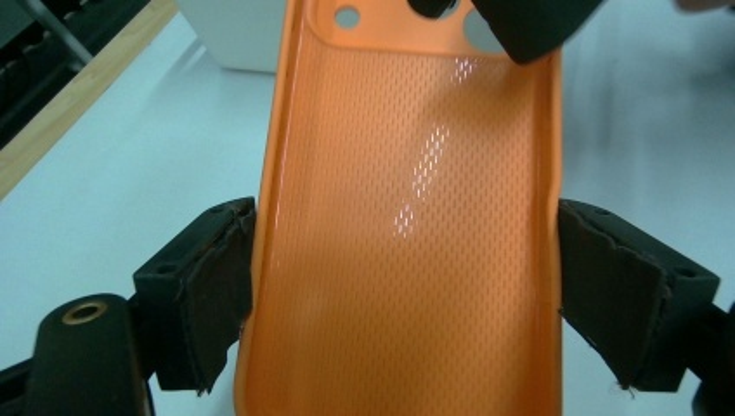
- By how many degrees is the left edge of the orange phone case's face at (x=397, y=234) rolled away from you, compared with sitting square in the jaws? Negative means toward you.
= 1
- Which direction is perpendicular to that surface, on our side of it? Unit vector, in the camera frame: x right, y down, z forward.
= (-0.01, -0.21, -0.98)
